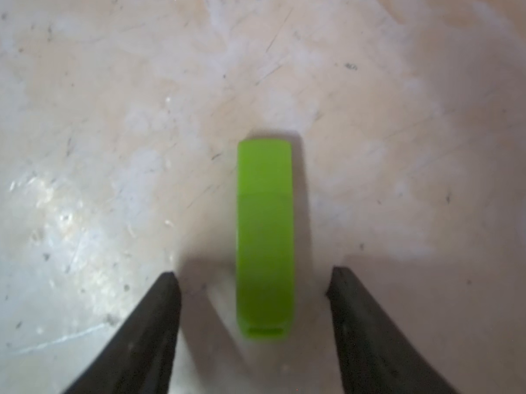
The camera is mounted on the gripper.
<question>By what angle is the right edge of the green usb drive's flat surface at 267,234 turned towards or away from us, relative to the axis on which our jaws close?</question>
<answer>1° towards</answer>
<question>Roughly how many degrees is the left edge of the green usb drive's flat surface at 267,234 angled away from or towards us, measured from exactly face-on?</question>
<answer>2° towards</answer>
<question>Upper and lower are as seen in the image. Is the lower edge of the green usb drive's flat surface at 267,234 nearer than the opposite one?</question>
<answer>No</answer>
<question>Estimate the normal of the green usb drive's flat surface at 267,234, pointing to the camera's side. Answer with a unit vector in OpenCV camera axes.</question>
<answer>(0.02, 0.08, -1.00)</answer>
